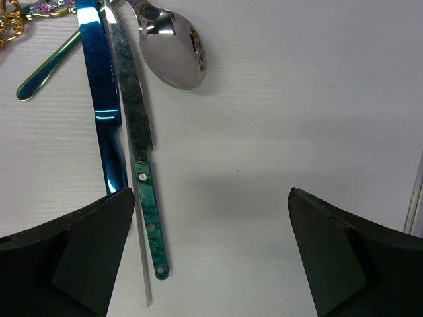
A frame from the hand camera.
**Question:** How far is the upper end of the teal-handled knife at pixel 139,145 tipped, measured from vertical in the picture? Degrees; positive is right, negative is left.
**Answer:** -10

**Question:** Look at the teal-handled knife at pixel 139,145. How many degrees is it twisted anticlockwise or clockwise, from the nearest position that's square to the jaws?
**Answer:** anticlockwise by 6 degrees

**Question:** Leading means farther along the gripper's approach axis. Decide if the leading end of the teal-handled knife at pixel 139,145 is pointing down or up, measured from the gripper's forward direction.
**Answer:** up

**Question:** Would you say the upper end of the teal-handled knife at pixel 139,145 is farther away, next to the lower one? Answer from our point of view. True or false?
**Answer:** false

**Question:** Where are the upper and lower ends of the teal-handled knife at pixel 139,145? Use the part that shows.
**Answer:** 115,0 and 162,280

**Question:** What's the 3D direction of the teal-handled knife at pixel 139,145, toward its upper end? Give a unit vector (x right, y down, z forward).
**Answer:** (-0.09, -0.96, -0.27)

